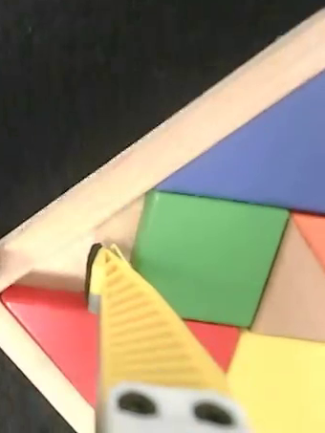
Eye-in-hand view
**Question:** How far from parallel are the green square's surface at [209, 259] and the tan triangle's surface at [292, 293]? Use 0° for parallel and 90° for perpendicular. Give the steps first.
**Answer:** Normal (right, down, forward): x=0.26, y=0.34, z=-0.90
Other normal: x=0.25, y=0.35, z=-0.90
Result: 1°

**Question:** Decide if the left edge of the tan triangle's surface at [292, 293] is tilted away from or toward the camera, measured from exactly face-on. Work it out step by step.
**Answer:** Normal (right, down, forward): x=0.25, y=0.35, z=-0.90
Result: toward the camera

